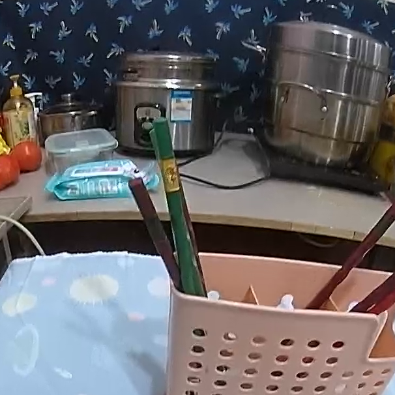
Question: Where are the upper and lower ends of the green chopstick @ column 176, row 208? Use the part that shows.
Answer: column 157, row 118 and column 194, row 298

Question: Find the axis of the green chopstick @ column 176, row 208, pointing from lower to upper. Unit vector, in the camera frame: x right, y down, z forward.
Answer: x=-0.15, y=-0.91, z=-0.38

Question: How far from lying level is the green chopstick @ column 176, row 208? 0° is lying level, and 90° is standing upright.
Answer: 78 degrees

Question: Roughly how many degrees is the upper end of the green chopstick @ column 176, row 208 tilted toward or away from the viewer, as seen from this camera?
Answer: 25 degrees toward

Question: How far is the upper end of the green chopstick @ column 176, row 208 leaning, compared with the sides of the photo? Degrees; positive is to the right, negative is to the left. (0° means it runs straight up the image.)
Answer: -12

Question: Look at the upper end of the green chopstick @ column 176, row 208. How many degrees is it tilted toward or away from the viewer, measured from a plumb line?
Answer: 0 degrees

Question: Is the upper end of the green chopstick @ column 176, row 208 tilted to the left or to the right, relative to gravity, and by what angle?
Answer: 12 degrees left

